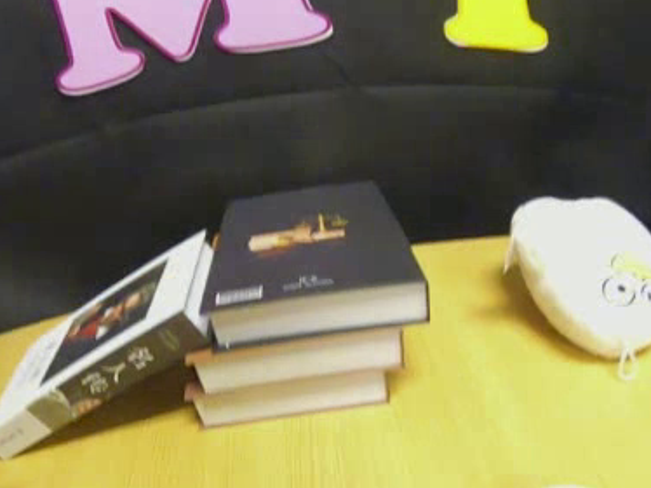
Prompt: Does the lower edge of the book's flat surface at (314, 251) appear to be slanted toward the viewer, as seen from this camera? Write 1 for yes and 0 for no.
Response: 1

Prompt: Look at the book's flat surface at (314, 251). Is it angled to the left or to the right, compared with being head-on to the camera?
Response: left

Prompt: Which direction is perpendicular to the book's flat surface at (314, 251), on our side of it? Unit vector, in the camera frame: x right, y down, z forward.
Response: x=-0.12, y=-0.91, z=-0.40

